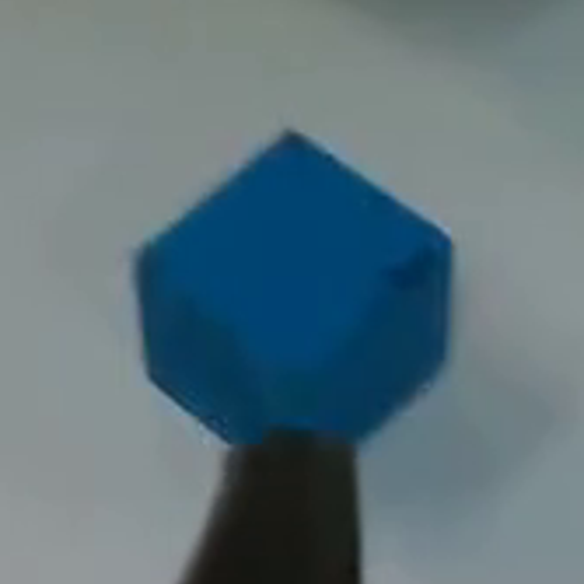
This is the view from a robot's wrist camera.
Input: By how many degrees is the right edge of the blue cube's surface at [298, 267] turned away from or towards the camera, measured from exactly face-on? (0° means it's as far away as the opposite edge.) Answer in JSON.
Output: {"direction": "towards", "degrees": 2}
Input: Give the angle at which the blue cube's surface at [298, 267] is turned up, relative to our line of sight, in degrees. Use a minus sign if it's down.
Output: 38
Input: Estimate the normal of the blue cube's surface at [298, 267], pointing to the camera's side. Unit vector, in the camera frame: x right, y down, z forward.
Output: [-0.02, -0.61, -0.79]
